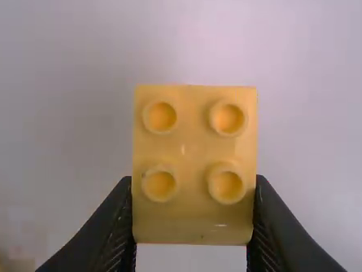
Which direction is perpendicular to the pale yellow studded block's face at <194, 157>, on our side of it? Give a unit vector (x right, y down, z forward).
[-0.07, 0.16, -0.98]
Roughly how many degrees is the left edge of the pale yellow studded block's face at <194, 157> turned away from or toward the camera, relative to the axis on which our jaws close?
3 degrees away from the camera.
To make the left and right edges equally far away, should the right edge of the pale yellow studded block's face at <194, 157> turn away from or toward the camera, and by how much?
Turn it 2 degrees away from the camera.
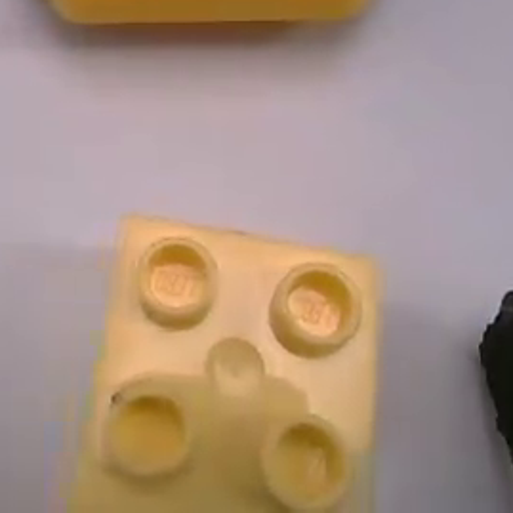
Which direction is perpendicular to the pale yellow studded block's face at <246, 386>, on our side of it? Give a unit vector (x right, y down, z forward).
[0.15, -0.30, -0.94]
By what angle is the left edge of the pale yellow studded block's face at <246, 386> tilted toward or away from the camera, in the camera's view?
8 degrees toward the camera.
